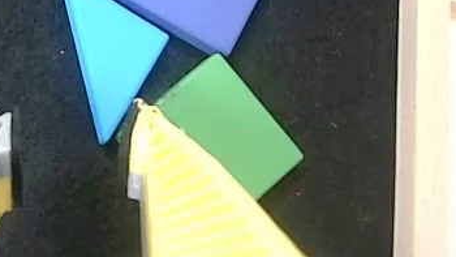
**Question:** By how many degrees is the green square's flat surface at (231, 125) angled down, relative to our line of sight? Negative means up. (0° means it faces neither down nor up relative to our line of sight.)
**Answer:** -4

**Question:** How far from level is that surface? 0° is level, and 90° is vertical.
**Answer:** 2°

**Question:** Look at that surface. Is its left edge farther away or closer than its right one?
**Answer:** closer

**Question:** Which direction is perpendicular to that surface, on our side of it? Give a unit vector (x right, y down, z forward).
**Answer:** x=0.31, y=-0.06, z=-0.95

